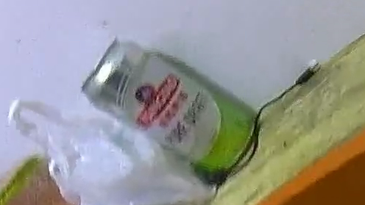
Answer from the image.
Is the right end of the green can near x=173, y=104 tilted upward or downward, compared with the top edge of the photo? Downward.
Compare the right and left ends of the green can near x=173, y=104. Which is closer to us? The left end.
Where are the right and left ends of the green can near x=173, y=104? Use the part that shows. x=247, y=152 and x=98, y=59
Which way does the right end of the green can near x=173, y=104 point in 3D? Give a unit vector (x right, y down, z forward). x=0.81, y=0.56, z=0.19
